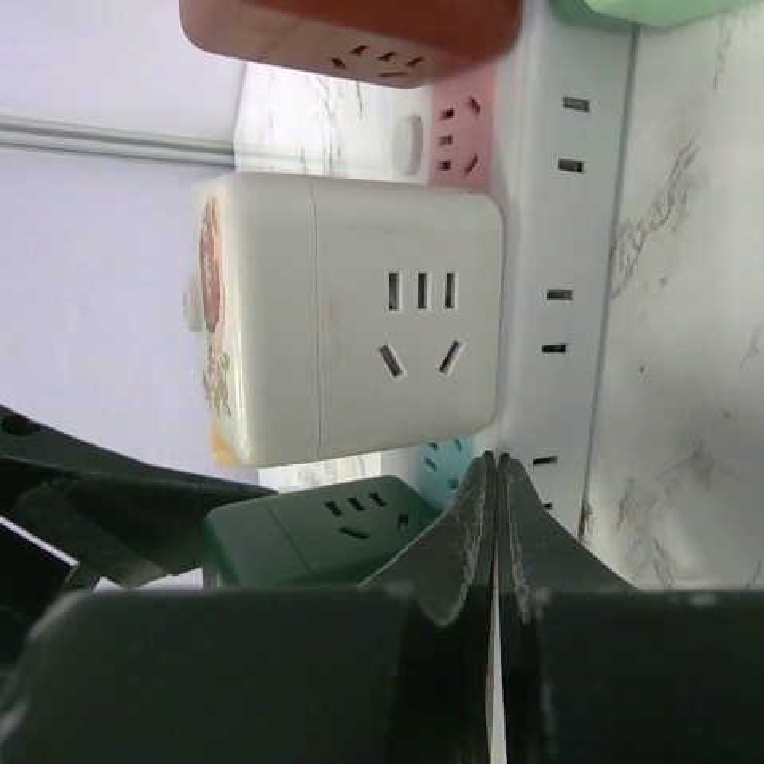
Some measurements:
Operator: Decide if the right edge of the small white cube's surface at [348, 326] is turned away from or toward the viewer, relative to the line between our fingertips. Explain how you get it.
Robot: Normal (right, down, forward): [0.39, 0.20, -0.90]
Line between the fingertips: [0.98, -0.01, -0.19]
Result: away
